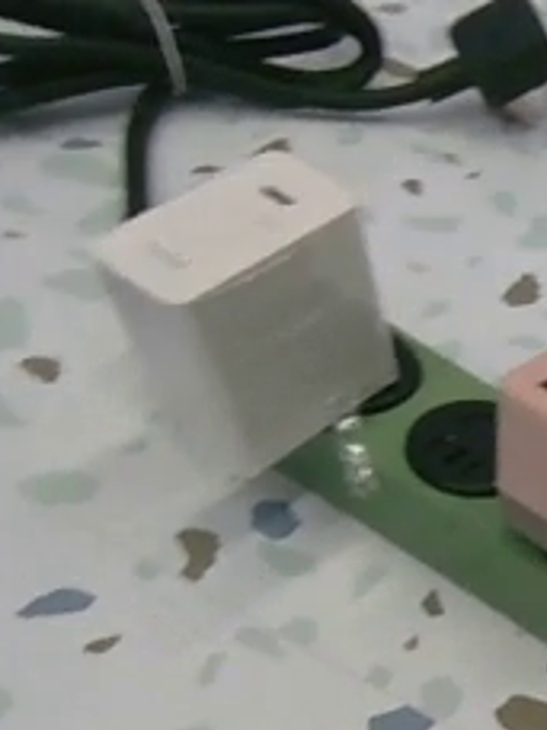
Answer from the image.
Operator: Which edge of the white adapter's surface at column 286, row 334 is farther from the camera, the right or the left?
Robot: Right
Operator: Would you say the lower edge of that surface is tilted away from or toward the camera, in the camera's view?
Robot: Away
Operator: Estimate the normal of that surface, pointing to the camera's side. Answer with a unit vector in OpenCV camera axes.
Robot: (0.65, 0.40, -0.64)
